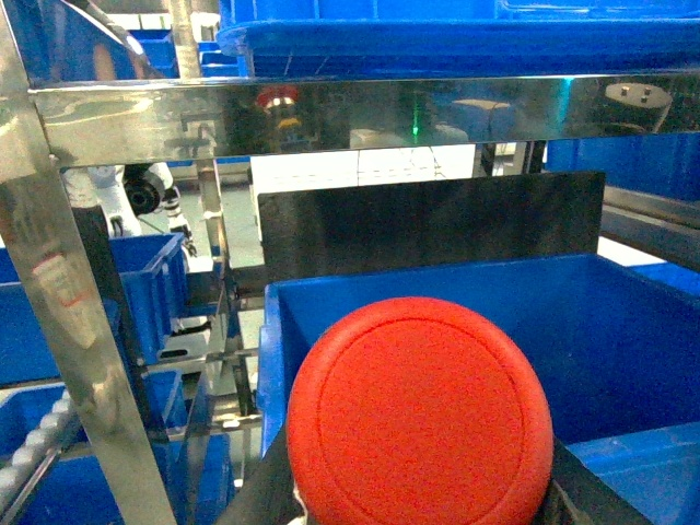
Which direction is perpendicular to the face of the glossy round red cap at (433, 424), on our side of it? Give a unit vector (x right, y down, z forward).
x=0.04, y=-0.26, z=-0.96
